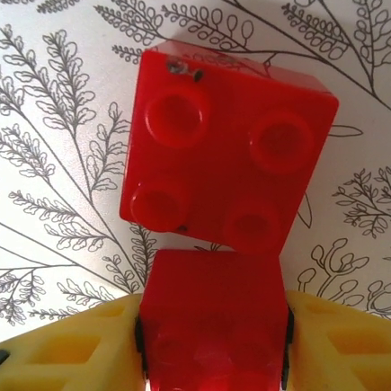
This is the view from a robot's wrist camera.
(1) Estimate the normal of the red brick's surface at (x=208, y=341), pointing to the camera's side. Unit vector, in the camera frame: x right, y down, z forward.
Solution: [-0.09, 0.40, -0.91]
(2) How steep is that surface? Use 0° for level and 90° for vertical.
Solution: 5 degrees
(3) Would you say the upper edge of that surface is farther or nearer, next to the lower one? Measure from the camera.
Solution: Nearer
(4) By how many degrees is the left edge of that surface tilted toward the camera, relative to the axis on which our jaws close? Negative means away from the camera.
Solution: -3
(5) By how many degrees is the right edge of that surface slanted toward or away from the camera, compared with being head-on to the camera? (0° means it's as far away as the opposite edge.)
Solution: 5 degrees toward
